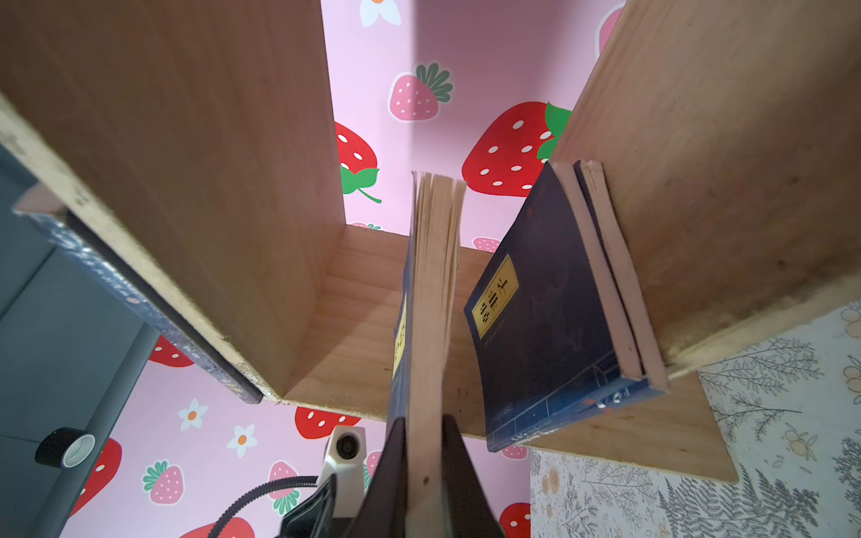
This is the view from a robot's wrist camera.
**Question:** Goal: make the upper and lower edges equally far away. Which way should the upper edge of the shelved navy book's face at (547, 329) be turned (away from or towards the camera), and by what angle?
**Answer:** Turn it towards the camera by 3 degrees.

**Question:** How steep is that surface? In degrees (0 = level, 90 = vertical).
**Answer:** 8 degrees.

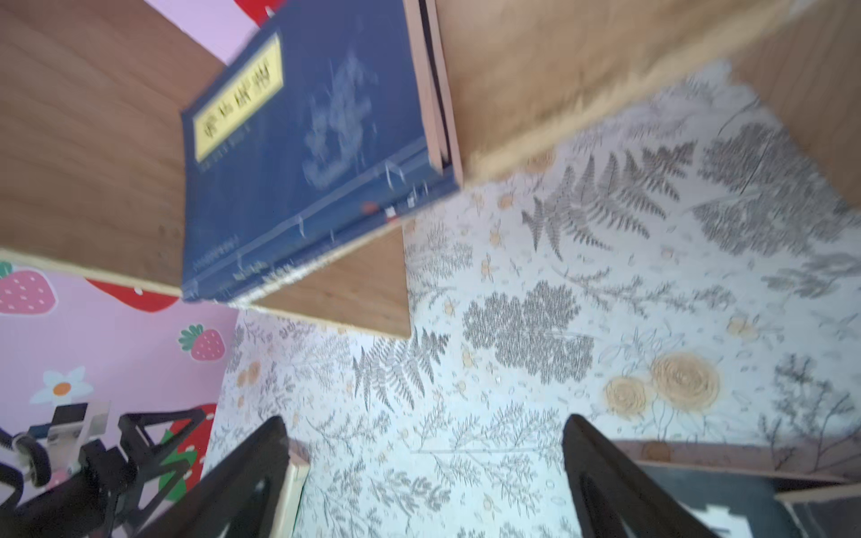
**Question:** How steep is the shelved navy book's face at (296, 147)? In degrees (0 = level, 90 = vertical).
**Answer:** 12 degrees.

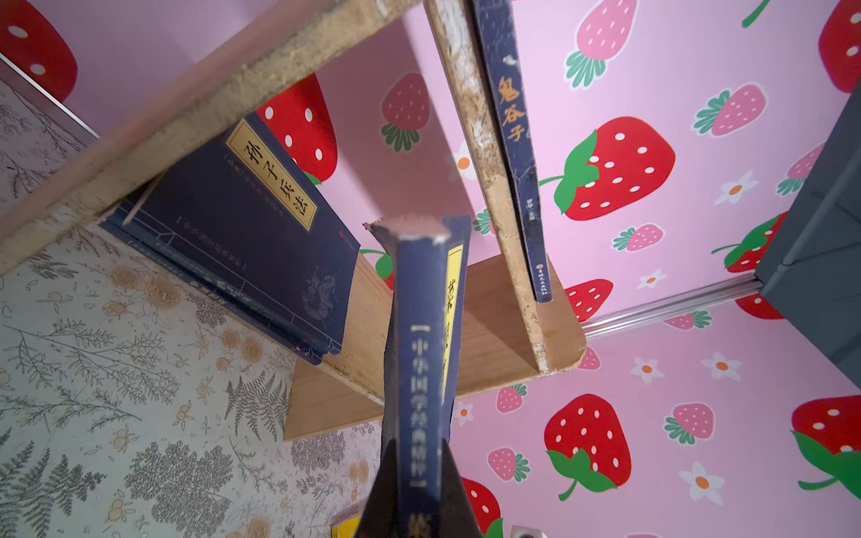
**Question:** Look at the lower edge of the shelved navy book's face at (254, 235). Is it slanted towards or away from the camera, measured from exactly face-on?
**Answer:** Towards the camera.

